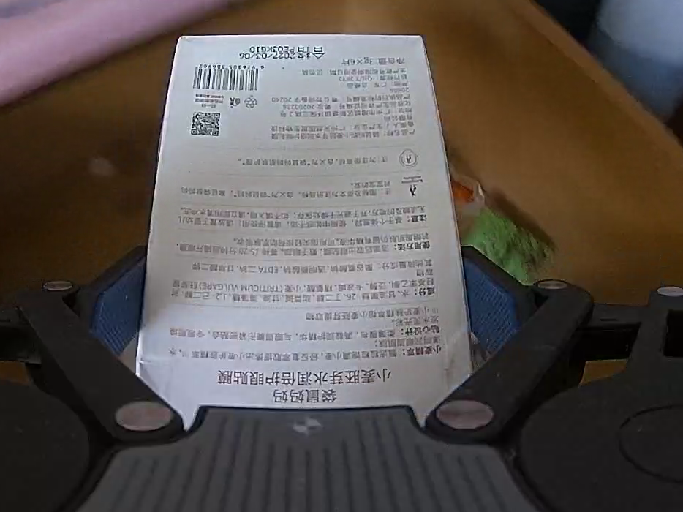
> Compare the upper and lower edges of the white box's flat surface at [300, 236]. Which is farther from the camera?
Upper.
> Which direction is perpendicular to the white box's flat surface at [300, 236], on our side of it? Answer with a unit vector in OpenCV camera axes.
(0.07, -0.26, -0.96)
